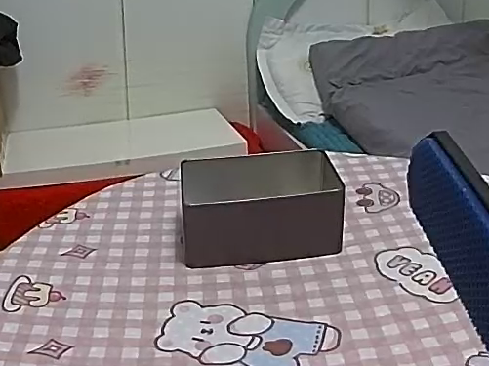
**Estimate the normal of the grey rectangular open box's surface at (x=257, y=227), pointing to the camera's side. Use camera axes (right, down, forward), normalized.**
x=0.12, y=0.44, z=-0.89

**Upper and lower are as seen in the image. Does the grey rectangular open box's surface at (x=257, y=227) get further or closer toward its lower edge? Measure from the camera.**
Further.

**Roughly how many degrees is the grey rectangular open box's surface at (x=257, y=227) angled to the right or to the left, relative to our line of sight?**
9° right.

